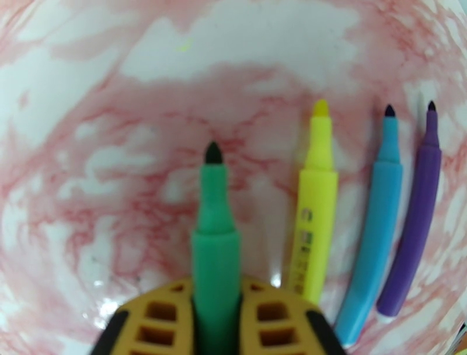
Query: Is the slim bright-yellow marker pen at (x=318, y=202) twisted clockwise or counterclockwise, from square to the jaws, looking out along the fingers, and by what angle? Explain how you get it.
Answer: Ends: upper (x=320, y=99); lower (x=302, y=302)
Axis, lower to upper (right, down, forward): x=0.05, y=-1.00, z=-0.05
Fingers: x=-0.05, y=-0.49, z=0.87
Result: 4 degrees clockwise
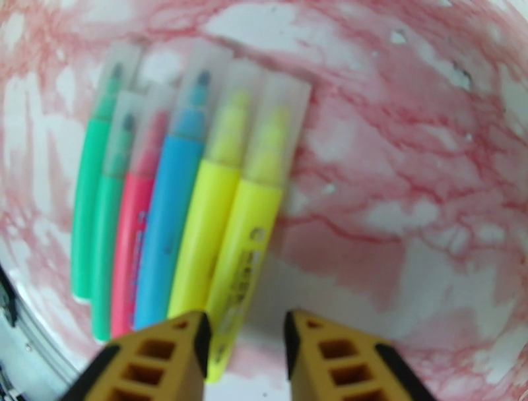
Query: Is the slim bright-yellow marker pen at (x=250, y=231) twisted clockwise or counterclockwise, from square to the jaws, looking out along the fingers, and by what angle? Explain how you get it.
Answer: Ends: upper (x=289, y=75); lower (x=208, y=382)
Axis, lower to upper (right, down, forward): x=0.25, y=-0.96, z=-0.11
Fingers: x=-0.05, y=-0.49, z=0.87
Result: 16 degrees clockwise
